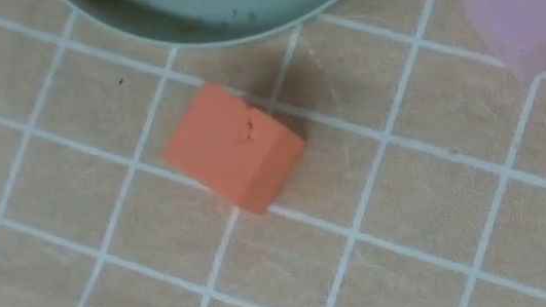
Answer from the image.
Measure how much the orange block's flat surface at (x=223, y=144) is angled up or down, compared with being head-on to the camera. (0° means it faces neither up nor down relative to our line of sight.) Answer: Up by 11°.
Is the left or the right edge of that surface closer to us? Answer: Right.
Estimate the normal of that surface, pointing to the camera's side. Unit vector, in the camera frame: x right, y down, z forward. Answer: [-0.28, -0.17, -0.94]
